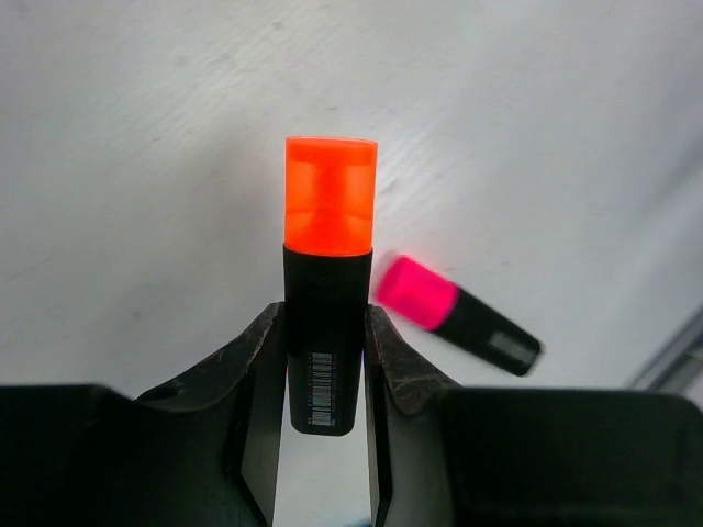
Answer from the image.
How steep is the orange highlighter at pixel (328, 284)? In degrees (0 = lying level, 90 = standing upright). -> 9 degrees
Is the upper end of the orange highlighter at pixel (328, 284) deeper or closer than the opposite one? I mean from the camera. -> Closer
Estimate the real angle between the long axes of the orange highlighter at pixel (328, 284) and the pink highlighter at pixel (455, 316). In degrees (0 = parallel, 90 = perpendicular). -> 59 degrees
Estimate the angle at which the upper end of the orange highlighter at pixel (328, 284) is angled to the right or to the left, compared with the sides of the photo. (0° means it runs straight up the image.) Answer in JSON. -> {"direction": "right", "degrees": 3}
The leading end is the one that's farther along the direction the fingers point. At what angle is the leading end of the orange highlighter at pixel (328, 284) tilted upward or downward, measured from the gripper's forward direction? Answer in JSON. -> {"direction": "up", "degrees": 61}
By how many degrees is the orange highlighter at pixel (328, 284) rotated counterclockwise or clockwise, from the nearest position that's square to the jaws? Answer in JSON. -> {"direction": "CW", "degrees": 4}
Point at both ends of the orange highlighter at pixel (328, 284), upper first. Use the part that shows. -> (336, 138) and (319, 434)
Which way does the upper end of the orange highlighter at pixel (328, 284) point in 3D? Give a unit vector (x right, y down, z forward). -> [0.07, -0.93, -0.35]
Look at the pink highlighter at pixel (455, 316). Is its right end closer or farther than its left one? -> Farther
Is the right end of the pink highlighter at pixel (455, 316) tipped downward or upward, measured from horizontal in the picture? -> Down
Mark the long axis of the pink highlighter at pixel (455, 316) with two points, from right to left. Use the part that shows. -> (534, 363) and (384, 274)
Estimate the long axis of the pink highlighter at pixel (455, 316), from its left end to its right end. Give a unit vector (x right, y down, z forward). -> [0.79, 0.46, 0.40]
